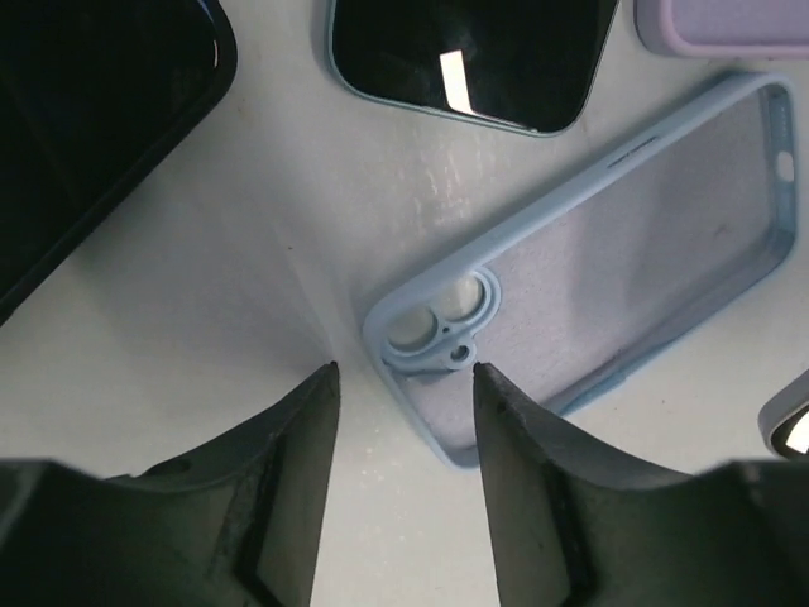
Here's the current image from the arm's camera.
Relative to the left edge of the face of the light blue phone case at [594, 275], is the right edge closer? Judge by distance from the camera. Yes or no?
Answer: No
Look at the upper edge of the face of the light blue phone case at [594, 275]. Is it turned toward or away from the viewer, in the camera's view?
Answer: Toward
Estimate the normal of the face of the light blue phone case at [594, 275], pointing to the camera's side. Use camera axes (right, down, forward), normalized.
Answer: (0.28, 0.41, -0.87)
